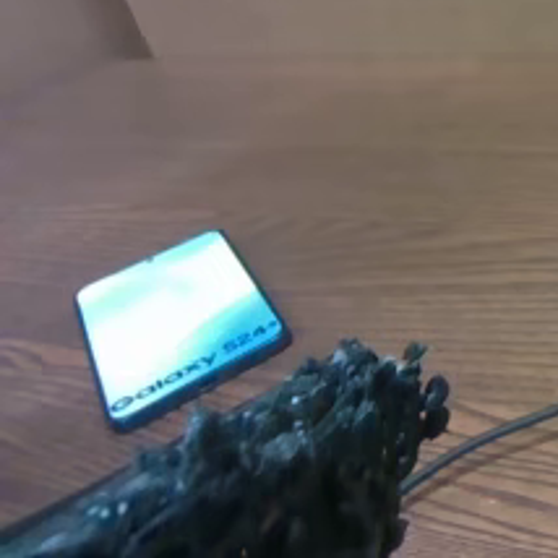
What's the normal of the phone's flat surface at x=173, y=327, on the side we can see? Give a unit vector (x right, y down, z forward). [-0.40, -0.79, -0.46]
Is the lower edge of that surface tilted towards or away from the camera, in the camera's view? Towards
